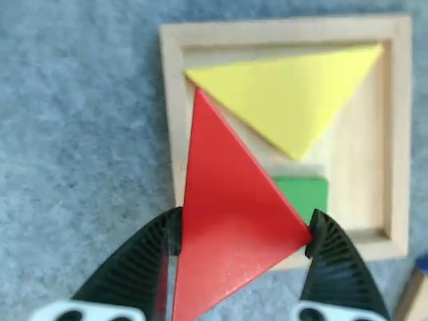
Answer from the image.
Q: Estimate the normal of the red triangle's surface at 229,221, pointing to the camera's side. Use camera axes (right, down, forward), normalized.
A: x=-0.11, y=0.26, z=-0.96
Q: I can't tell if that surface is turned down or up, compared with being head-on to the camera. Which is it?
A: Down
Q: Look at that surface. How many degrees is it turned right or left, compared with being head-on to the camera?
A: Left by 4 degrees
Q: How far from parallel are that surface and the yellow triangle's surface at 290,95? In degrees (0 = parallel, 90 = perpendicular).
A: 13 degrees
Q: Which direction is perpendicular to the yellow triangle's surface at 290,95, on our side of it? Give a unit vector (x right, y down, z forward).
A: x=0.07, y=0.13, z=-0.99
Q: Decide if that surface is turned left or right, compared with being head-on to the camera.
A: Right
